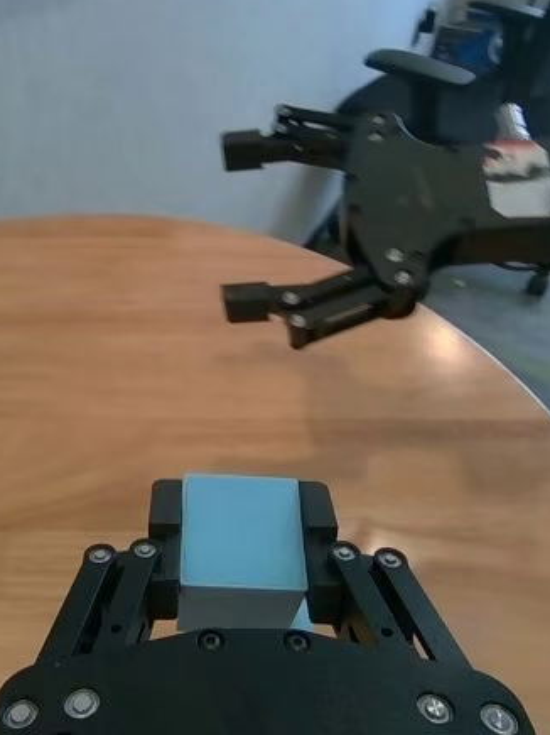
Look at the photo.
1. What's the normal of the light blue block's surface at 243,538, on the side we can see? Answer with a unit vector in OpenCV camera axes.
x=0.06, y=-0.72, z=-0.69
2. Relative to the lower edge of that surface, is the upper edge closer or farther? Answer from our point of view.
farther
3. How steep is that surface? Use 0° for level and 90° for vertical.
2°
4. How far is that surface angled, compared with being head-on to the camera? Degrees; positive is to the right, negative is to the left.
2
